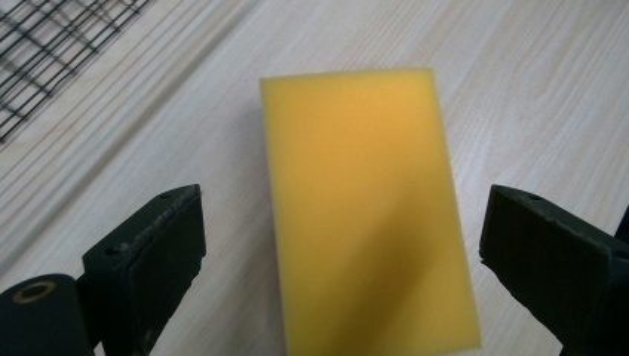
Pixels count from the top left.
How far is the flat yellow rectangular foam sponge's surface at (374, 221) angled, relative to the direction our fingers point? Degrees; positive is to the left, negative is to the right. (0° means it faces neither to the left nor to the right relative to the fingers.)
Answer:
-7
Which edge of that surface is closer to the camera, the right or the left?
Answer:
left
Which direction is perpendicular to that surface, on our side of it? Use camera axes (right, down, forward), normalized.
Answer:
x=0.11, y=-0.16, z=-0.98
